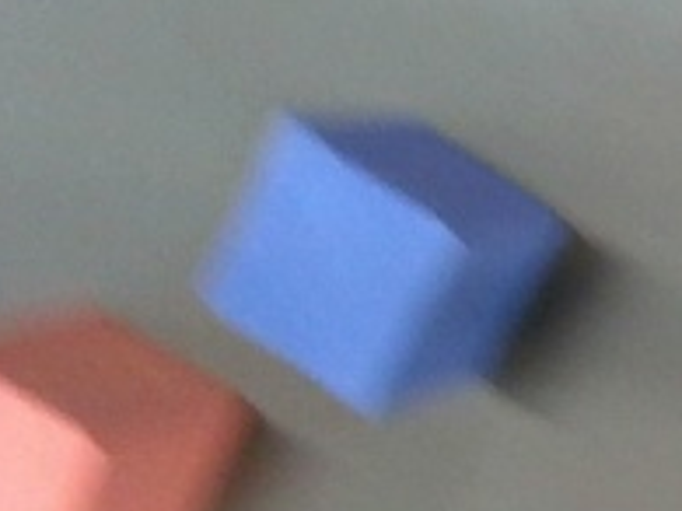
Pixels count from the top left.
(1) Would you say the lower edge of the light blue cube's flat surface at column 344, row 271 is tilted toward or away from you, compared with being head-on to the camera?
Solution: away
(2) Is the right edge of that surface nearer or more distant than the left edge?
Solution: nearer
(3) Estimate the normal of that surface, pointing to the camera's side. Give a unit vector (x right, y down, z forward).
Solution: (-0.57, 0.12, -0.81)
